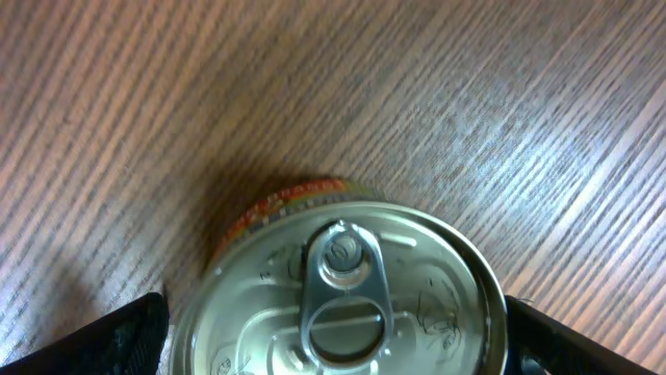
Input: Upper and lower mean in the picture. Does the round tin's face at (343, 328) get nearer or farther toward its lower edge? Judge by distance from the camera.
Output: Farther
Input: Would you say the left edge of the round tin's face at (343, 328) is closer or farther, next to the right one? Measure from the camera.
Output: Closer
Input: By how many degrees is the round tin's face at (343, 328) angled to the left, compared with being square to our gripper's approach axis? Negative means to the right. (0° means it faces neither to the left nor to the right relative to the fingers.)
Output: -9
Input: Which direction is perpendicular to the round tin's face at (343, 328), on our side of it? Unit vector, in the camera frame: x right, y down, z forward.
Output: [0.16, 0.20, -0.97]
